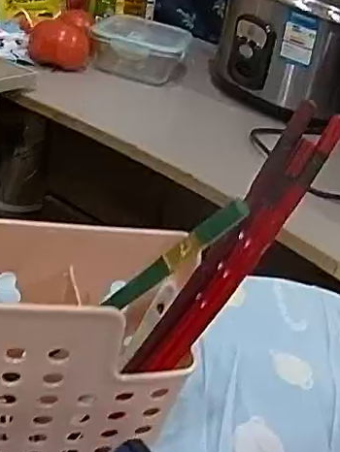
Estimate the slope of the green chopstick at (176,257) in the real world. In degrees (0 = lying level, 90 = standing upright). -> 60 degrees.
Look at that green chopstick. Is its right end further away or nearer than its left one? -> Nearer.
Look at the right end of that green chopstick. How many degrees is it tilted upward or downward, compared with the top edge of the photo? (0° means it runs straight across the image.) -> Upward by 38 degrees.
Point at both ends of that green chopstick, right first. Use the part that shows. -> (245,201) and (105,310)
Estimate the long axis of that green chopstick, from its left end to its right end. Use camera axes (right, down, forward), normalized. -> (0.70, -0.56, -0.45)
